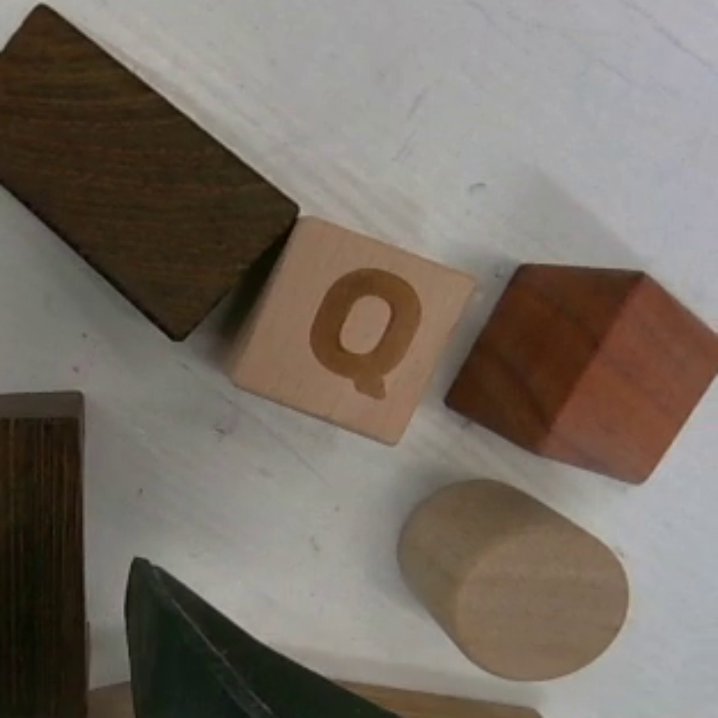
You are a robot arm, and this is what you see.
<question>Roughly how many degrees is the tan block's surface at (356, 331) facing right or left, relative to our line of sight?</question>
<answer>right by 14 degrees</answer>
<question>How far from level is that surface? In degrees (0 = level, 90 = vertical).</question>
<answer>1 degree</answer>
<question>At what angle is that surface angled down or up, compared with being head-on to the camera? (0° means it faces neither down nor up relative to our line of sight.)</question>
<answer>down by 6 degrees</answer>
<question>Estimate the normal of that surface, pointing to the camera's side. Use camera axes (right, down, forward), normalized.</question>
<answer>(0.24, 0.12, -0.96)</answer>
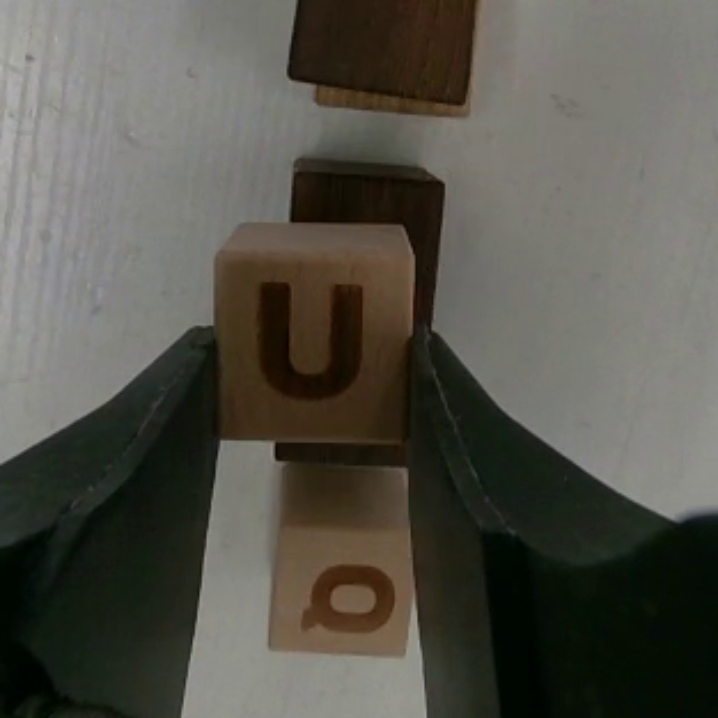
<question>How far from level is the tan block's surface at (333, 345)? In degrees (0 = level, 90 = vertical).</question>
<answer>1 degree</answer>
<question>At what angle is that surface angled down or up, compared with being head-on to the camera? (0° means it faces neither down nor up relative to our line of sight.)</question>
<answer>down by 16 degrees</answer>
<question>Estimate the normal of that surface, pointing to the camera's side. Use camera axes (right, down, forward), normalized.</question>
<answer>(0.06, 0.29, -0.96)</answer>
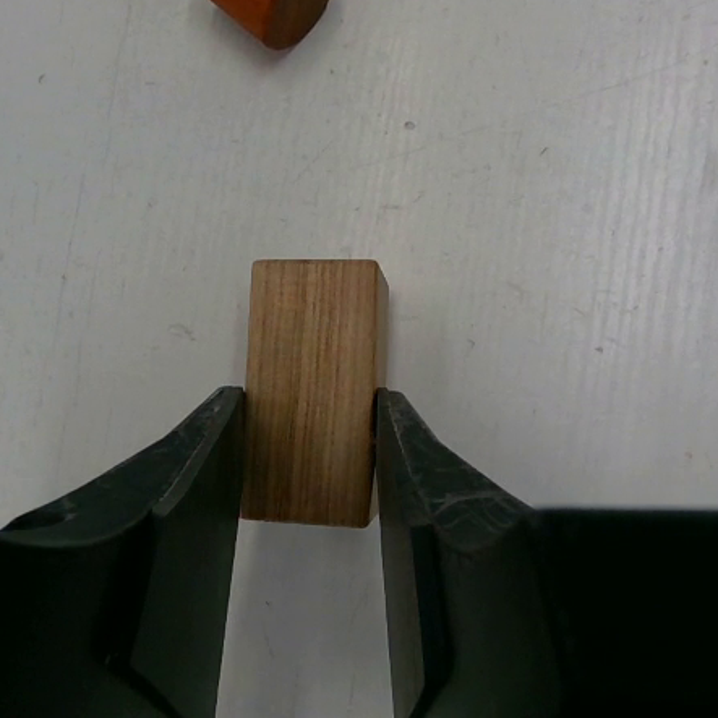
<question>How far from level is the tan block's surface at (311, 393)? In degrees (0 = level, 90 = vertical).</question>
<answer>6 degrees</answer>
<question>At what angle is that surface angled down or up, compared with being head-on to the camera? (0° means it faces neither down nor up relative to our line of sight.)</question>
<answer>up by 2 degrees</answer>
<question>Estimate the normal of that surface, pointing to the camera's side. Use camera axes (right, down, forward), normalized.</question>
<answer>(-0.13, -0.09, -0.99)</answer>
